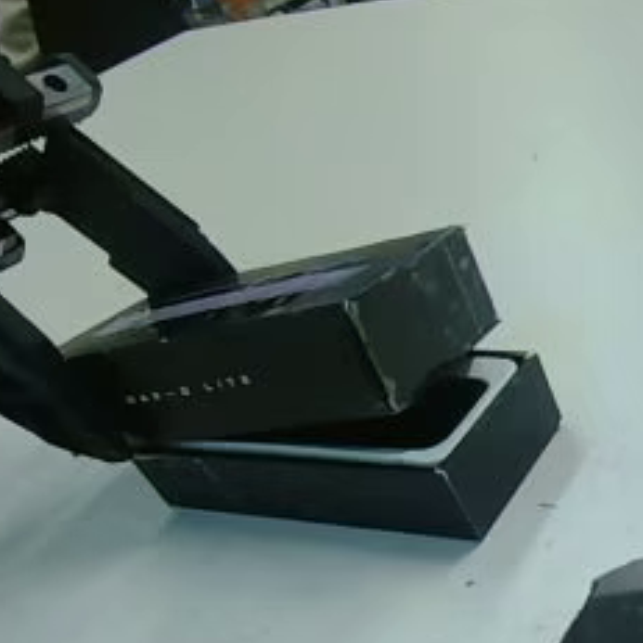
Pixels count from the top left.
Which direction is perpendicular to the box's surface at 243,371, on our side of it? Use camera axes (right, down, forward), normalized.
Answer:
(-0.64, 0.27, -0.72)
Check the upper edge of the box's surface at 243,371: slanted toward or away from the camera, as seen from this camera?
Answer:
toward the camera
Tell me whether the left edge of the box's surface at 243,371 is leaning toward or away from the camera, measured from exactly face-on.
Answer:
away from the camera
